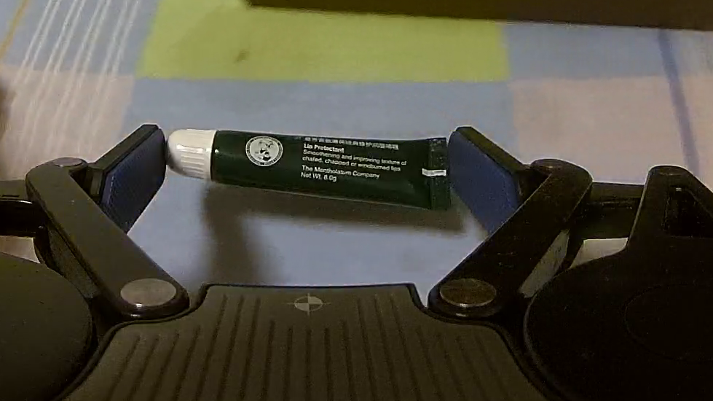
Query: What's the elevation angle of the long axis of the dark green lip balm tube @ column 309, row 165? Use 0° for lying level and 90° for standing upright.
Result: 6 degrees
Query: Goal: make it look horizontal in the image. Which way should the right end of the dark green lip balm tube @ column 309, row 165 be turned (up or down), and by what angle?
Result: Turn it up by 6 degrees
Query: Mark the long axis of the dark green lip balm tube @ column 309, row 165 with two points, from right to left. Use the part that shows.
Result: column 452, row 177 and column 166, row 146
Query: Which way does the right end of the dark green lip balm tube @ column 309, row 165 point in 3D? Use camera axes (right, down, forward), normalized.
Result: x=0.99, y=0.10, z=0.06
